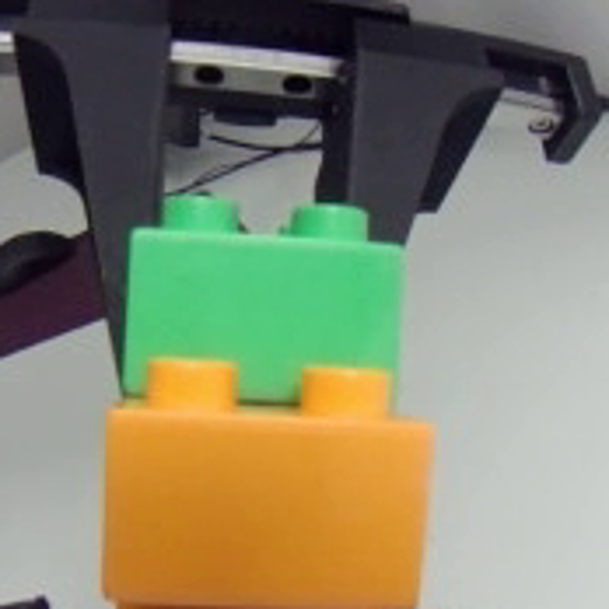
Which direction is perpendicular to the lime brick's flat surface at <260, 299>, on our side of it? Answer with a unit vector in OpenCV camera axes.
(0.14, -0.09, -0.99)
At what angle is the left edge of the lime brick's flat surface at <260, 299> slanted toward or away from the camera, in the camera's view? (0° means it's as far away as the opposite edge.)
Toward the camera by 5°.
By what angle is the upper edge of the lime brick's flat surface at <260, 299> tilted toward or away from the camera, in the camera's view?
Away from the camera by 6°.
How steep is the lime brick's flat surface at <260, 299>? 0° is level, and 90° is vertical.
59°.
